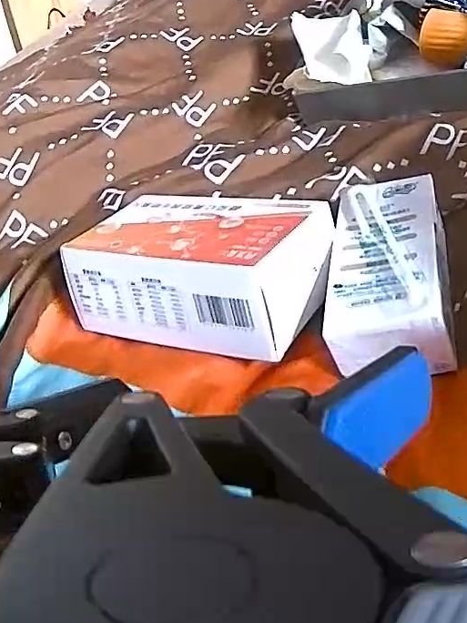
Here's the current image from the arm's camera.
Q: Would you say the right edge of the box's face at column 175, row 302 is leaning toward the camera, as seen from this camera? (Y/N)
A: Y
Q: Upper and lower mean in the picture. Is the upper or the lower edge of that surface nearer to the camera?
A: The upper edge
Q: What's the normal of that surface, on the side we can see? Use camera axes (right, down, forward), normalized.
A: x=-0.51, y=0.46, z=-0.72
